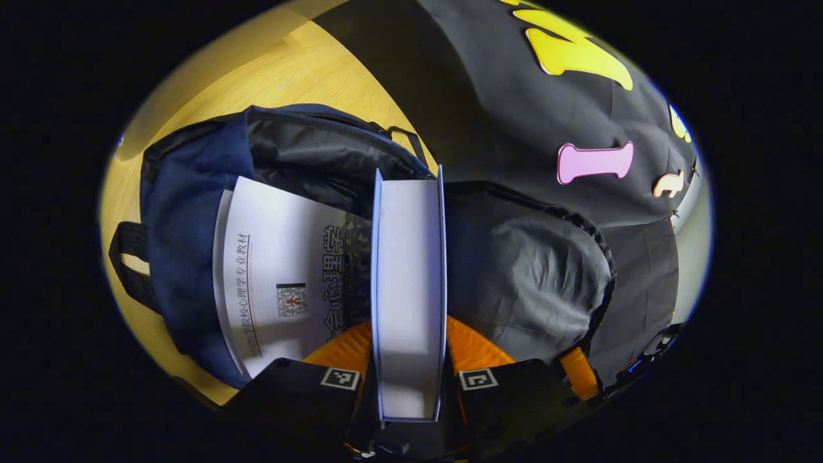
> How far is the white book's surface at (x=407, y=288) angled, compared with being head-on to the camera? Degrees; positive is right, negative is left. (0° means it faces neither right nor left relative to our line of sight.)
-4
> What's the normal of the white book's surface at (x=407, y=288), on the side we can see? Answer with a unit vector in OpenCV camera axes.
[-0.05, -0.29, -0.96]
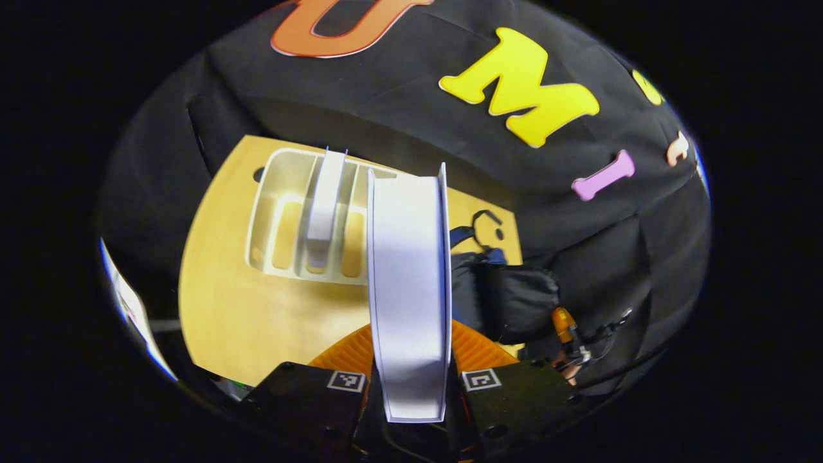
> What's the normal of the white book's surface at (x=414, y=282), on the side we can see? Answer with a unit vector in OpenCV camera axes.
[0.02, -0.18, -0.98]
